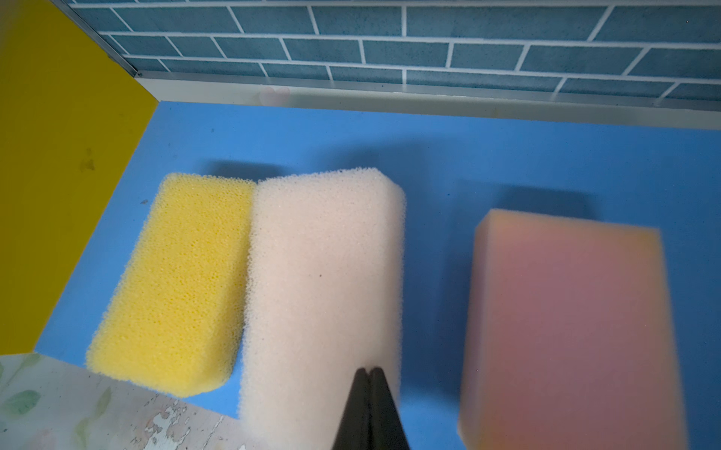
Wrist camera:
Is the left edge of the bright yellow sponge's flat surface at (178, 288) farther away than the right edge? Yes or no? Yes.
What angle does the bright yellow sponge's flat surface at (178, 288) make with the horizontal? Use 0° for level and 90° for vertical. 1°.
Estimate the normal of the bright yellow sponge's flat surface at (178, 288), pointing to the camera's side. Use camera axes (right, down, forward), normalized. [-0.18, -0.34, -0.92]
